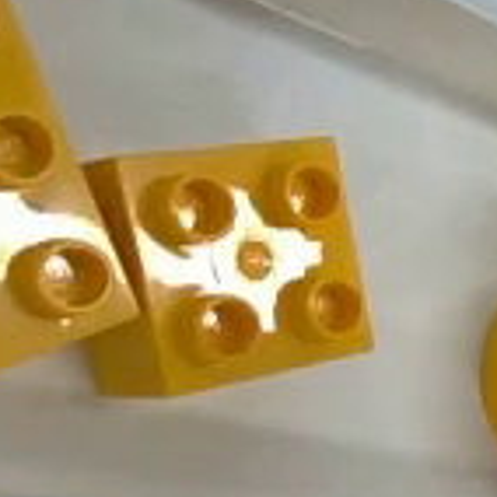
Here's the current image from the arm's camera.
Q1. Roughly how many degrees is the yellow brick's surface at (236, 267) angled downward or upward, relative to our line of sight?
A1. 3 degrees upward

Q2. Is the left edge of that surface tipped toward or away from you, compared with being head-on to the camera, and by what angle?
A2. 30 degrees toward me

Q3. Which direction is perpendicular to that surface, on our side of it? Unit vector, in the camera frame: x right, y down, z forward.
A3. (0.51, -0.05, -0.86)

